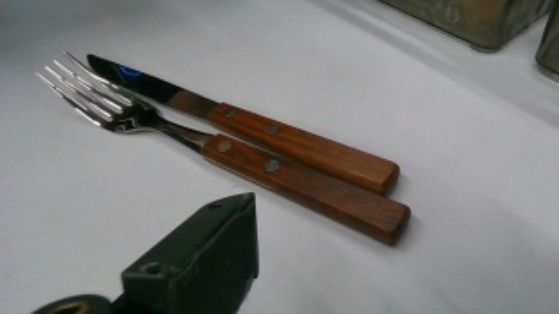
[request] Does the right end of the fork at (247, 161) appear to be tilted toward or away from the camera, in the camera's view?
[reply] toward
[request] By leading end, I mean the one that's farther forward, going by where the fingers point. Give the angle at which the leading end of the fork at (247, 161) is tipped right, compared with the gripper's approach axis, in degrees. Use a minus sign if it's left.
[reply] -63
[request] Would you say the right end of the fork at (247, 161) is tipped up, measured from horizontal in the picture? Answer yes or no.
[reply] no
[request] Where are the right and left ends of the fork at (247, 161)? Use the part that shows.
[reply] (405, 226) and (37, 74)
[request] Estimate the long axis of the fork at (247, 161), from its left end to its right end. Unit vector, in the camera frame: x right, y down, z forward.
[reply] x=0.77, y=0.30, z=-0.57
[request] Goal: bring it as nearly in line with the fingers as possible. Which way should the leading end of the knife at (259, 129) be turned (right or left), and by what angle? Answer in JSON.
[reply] {"turn": "right", "degrees": 63}
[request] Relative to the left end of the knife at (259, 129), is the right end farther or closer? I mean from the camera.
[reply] closer
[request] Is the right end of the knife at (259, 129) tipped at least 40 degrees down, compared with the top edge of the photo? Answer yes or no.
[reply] no
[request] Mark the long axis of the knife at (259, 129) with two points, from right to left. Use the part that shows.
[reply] (395, 182) and (85, 61)
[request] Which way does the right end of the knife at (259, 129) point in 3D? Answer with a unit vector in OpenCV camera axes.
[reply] x=0.76, y=0.32, z=-0.57
